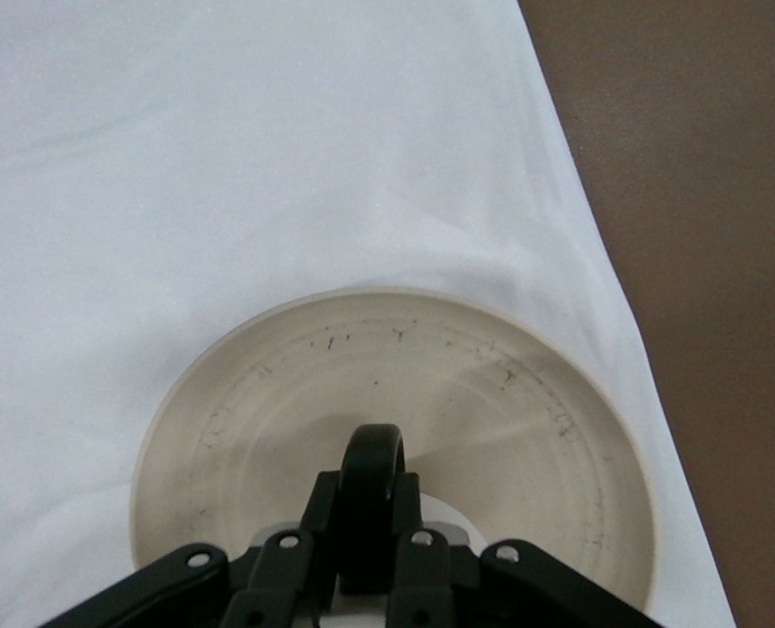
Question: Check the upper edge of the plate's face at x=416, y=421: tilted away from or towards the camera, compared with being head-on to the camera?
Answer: towards

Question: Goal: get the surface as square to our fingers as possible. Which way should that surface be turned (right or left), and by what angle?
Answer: turn it right by 6°

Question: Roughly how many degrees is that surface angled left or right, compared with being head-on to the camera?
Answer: left by 4°

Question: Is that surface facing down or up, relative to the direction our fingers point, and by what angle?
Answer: down by 1°

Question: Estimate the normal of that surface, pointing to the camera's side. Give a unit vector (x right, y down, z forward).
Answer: x=-0.11, y=0.13, z=-0.98

